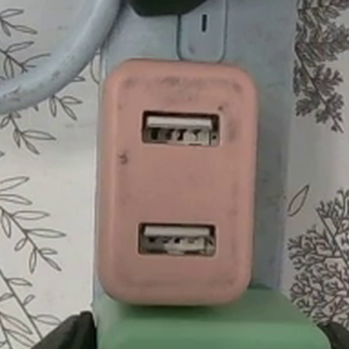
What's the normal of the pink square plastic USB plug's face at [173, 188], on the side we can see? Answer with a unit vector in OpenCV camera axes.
[0.10, 0.00, -1.00]

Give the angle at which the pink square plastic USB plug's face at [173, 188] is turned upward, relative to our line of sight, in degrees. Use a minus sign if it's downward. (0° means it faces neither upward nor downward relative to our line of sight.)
-1

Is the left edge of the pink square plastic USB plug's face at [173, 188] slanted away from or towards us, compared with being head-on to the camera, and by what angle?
5 deg towards.

